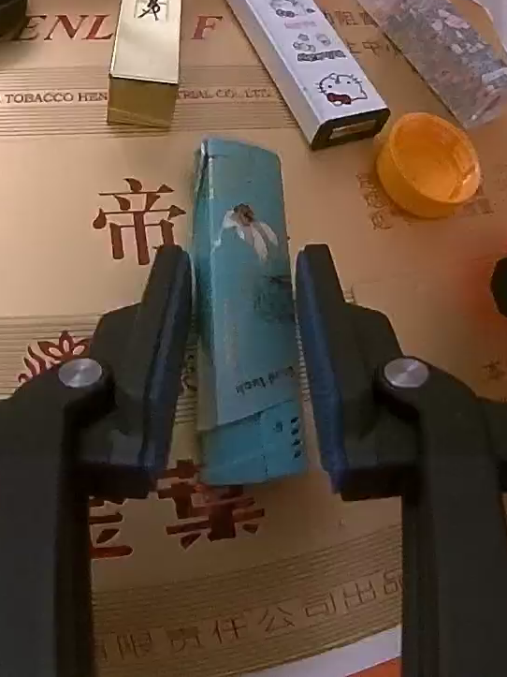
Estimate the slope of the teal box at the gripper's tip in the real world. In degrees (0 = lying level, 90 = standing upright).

2°

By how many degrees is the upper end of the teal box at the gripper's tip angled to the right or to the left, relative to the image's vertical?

3° to the left

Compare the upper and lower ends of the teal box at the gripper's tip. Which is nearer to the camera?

the lower end

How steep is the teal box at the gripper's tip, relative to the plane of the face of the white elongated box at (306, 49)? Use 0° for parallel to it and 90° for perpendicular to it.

3°

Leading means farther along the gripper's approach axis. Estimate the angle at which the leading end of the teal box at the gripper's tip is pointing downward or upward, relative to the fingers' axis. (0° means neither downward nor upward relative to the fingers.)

38° upward

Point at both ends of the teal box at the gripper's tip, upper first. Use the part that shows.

(237, 136) and (255, 483)

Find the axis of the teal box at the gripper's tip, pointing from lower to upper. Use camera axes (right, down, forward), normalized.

(-0.05, -0.97, 0.25)

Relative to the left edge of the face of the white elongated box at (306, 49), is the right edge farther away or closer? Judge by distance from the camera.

farther away

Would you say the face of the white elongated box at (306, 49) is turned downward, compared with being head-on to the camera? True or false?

false

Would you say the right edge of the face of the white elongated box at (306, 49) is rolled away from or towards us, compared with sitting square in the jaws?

away from us

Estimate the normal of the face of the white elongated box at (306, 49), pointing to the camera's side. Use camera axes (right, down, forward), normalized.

(0.21, -0.30, -0.93)

